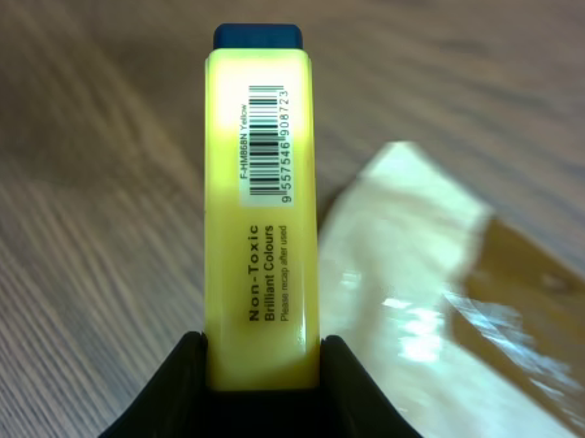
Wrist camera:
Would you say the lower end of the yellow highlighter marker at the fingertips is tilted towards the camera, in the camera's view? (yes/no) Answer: Yes.
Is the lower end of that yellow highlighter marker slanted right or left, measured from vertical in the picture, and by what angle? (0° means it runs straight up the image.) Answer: Right by 1 degree.
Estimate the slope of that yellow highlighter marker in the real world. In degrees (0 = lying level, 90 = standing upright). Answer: 0 degrees.
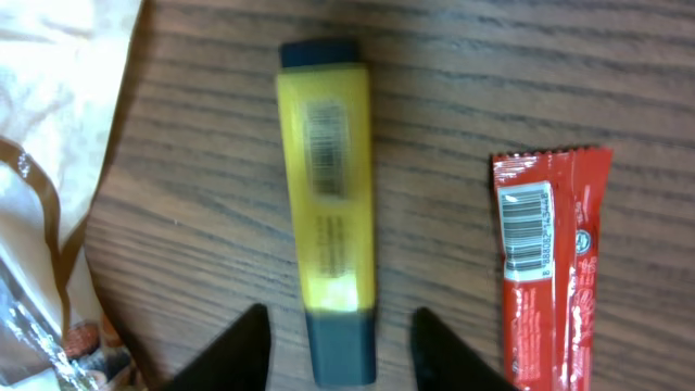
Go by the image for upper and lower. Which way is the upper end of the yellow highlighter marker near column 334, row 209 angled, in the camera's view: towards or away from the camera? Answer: Towards.
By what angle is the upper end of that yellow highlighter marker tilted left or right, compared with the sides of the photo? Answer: Left by 4 degrees.
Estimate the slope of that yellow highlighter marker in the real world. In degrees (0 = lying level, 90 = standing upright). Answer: 0 degrees.
